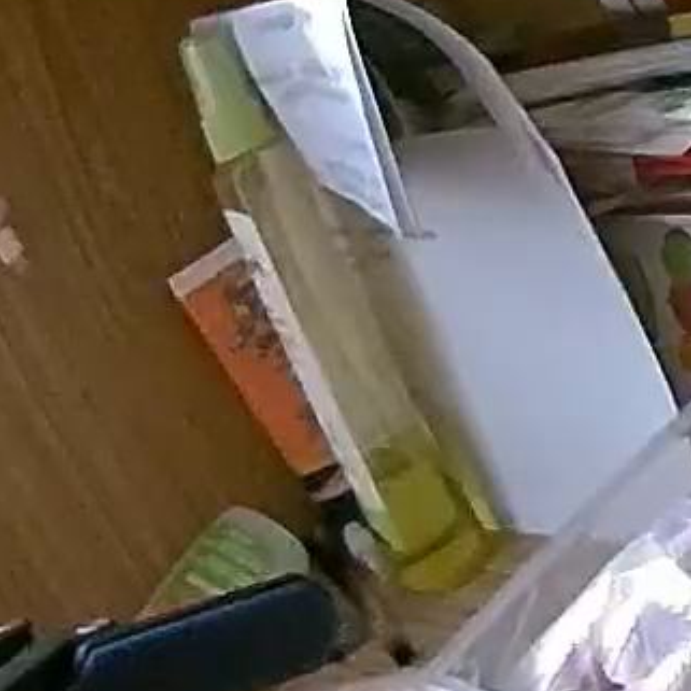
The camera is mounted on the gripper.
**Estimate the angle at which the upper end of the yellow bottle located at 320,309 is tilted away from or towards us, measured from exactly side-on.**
13° towards us

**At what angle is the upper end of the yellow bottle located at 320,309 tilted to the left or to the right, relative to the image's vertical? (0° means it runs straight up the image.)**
25° to the left

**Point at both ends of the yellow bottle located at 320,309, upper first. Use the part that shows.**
203,25 and 461,583

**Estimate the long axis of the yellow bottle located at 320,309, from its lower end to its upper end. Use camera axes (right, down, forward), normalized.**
(-0.45, -0.86, -0.24)

